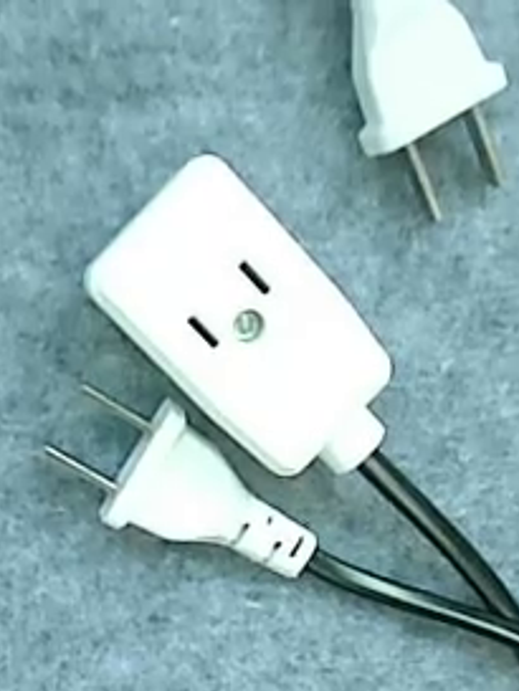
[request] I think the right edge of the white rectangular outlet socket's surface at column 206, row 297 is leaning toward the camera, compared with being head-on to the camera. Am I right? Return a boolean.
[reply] False
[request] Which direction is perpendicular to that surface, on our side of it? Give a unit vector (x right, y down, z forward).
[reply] (0.24, 0.07, -0.97)
